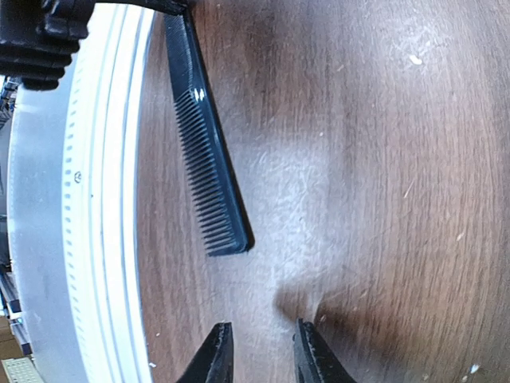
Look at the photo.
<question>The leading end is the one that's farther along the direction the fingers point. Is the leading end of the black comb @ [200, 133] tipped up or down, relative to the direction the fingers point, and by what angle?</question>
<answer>58° up.</answer>
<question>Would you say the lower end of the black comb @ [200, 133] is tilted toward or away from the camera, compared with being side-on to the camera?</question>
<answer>Toward.</answer>
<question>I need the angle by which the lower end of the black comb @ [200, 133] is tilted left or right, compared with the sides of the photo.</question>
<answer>13° right.</answer>
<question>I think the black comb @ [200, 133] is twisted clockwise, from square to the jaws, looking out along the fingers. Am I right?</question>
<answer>No.</answer>
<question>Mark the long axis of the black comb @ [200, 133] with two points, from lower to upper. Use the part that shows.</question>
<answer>[231, 254] and [176, 10]</answer>
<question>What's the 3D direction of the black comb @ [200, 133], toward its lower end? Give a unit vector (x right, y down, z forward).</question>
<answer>[0.27, 0.95, -0.15]</answer>
